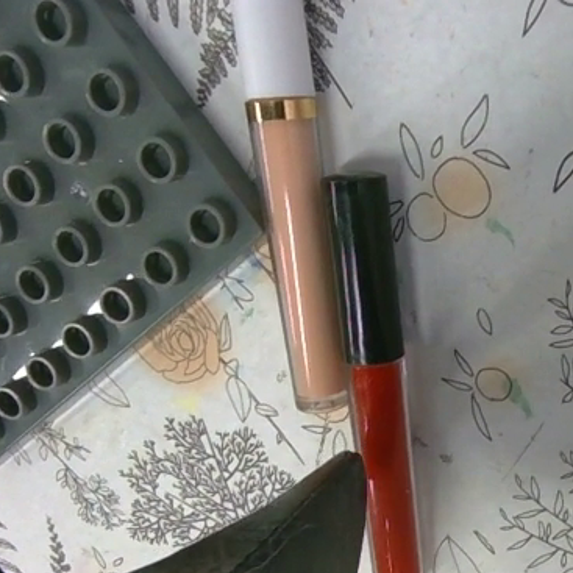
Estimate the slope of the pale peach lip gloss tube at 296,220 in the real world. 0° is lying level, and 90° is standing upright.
2 deg
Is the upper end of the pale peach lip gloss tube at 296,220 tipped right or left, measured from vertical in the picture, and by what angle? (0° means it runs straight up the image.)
8 deg left
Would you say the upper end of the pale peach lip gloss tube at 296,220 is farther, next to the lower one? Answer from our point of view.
no
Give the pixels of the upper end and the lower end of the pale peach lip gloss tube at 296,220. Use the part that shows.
264,0 and 323,411
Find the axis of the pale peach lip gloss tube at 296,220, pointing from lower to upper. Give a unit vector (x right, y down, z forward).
(-0.13, -0.96, -0.23)
